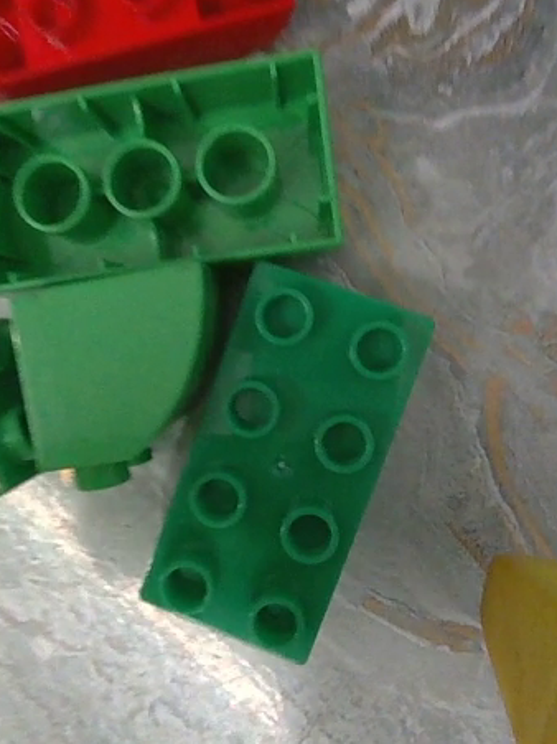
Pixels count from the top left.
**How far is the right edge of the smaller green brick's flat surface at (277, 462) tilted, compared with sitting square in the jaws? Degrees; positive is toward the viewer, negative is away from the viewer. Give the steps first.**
Normal (right, down, forward): x=-0.02, y=0.07, z=-1.00
Line between the fingertips: x=1.00, y=-0.02, z=0.08
Result: 6

